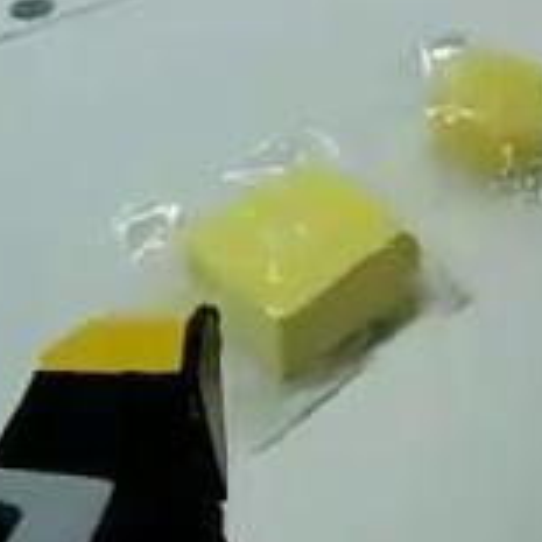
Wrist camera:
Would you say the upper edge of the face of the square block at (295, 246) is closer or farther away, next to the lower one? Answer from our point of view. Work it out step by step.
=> Normal (right, down, forward): x=-0.07, y=-0.68, z=-0.73
Result: Farther away.
